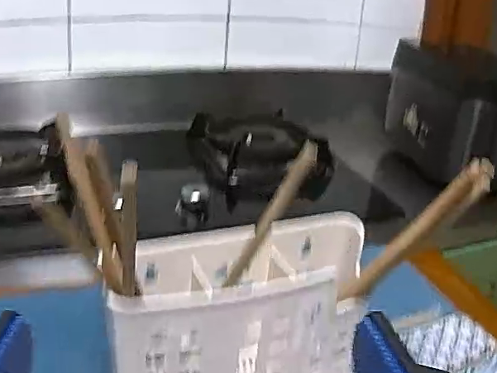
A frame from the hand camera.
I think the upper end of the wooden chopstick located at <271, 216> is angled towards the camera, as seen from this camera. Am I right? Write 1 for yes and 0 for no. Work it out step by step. Ends: upper <315, 143>; lower <225, 287>
Axis, lower to upper (right, down, forward): (0.46, -0.79, -0.40)
Result: 1
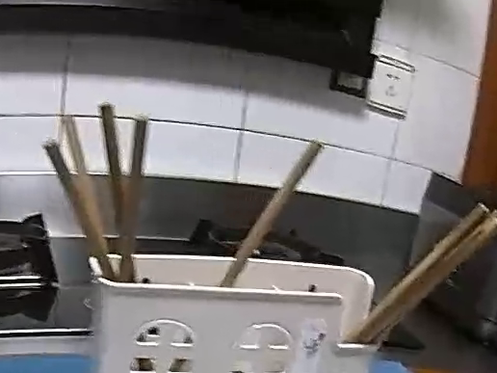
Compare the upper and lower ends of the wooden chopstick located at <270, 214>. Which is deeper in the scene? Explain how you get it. Ends: lower <221, 287>; upper <318, 141>
Axis, upper to lower (right, down, forward): (-0.52, 0.84, 0.14)
Result: Lower.
